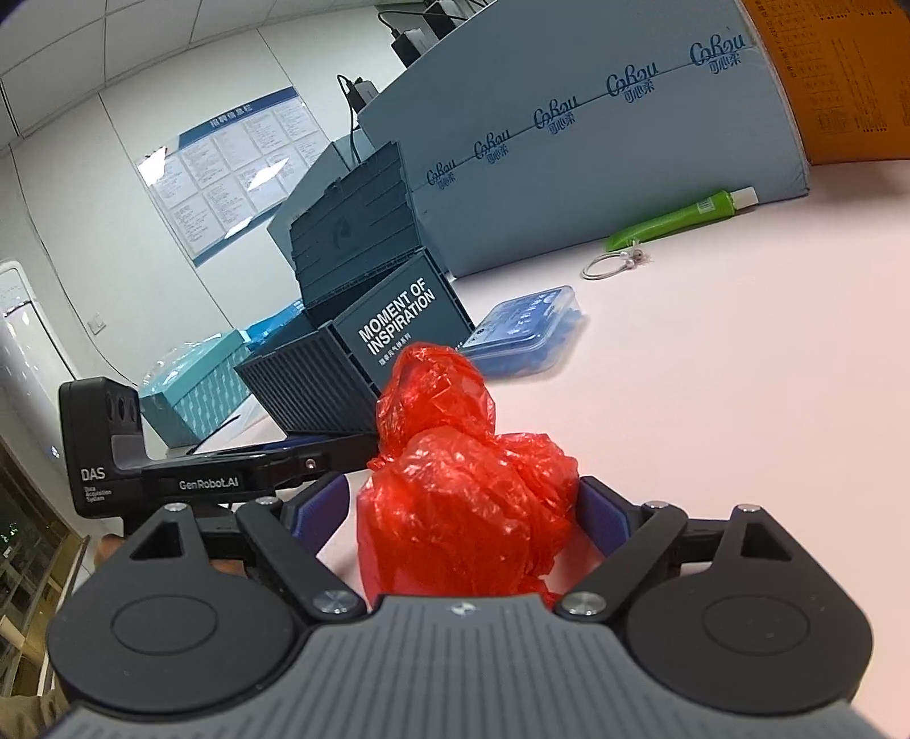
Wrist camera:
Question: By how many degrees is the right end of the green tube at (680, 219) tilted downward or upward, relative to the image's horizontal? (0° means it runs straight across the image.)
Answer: 18° upward

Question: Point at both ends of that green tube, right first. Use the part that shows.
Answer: (756, 195) and (603, 245)

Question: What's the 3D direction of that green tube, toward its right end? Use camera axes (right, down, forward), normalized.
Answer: (0.72, -0.20, -0.66)

